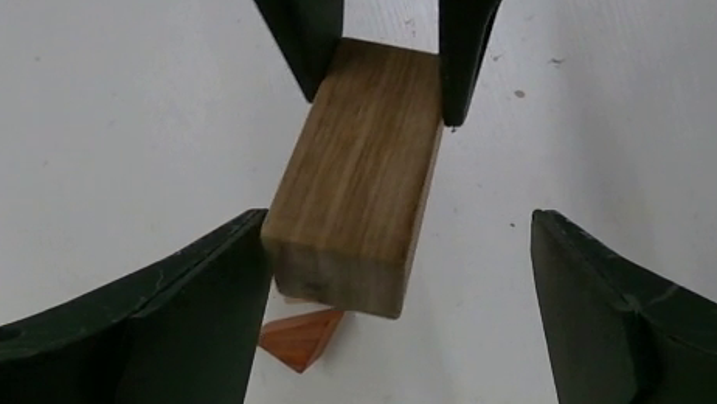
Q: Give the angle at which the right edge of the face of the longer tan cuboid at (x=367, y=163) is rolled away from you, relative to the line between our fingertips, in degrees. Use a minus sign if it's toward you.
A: 1
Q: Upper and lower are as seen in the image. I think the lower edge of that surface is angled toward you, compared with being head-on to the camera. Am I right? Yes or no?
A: yes
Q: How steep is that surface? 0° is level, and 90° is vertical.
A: 43°
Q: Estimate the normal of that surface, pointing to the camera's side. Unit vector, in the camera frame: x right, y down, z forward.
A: [-0.07, -0.53, -0.85]
